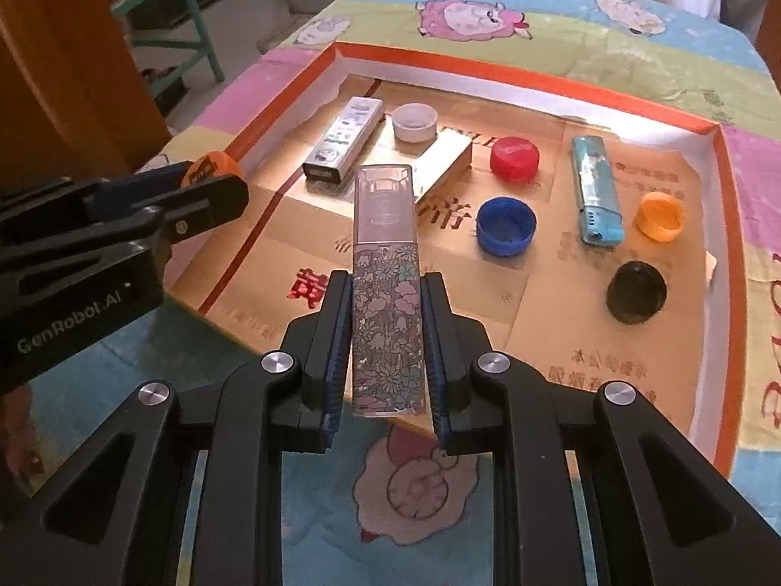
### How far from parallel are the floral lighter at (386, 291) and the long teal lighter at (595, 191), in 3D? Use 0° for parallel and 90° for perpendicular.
19°

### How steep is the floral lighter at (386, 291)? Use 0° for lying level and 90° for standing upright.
7°

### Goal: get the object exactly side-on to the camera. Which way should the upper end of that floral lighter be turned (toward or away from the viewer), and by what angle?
Turn it toward the viewer by 21°

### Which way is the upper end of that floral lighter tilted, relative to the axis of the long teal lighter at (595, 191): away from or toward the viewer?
Toward

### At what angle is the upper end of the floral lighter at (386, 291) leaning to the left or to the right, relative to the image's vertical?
Left by 1°

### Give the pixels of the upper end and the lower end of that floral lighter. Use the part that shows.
(383, 164) and (390, 416)

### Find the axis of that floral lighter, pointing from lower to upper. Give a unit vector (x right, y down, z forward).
x=-0.03, y=-0.95, z=0.32

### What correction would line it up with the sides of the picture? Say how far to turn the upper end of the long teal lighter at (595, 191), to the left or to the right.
Turn it right by 9°

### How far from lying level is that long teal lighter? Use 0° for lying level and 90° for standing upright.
5°

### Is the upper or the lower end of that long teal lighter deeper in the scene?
Upper

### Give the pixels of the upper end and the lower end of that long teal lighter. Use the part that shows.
(585, 135) and (603, 248)

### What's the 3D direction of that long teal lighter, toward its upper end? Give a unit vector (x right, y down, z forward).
x=0.23, y=-0.84, z=0.48

